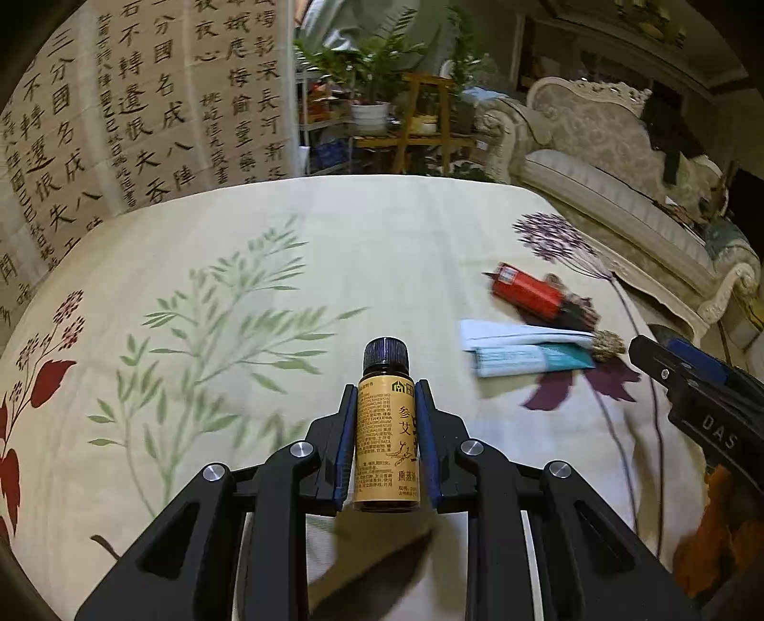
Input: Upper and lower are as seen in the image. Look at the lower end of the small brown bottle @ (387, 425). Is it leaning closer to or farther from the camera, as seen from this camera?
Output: Closer
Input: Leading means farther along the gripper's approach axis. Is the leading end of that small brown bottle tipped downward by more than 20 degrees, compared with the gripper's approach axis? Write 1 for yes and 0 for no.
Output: 0
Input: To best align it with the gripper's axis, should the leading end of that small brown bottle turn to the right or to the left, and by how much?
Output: 0 degrees
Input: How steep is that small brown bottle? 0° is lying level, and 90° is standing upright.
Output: 1 degree
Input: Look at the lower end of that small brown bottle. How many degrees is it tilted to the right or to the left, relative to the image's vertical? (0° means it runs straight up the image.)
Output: 0 degrees
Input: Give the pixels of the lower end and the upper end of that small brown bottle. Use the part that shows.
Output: (388, 512) and (386, 337)
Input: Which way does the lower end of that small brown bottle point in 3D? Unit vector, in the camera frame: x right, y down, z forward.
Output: (0.00, 0.74, -0.67)
